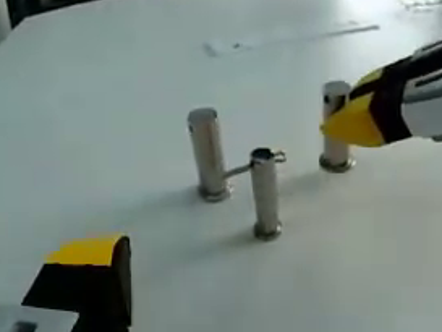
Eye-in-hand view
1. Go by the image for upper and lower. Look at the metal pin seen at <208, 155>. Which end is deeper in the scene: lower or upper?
lower
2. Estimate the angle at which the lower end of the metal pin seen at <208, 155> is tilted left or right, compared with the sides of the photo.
10° right
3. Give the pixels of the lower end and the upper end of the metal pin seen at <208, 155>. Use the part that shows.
<216, 201> and <201, 108>
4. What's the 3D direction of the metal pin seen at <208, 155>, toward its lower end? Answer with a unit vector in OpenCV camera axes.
x=0.11, y=0.78, z=0.62
